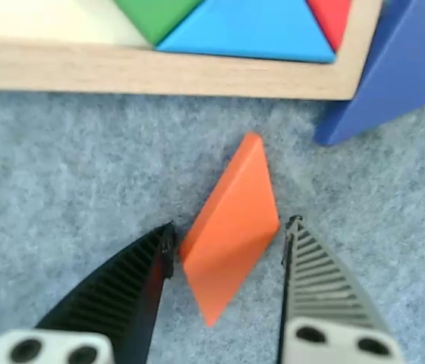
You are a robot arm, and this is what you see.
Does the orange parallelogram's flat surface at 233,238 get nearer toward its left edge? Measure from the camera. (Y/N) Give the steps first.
Normal (right, down, forward): [0.31, 0.46, -0.83]
Result: Y
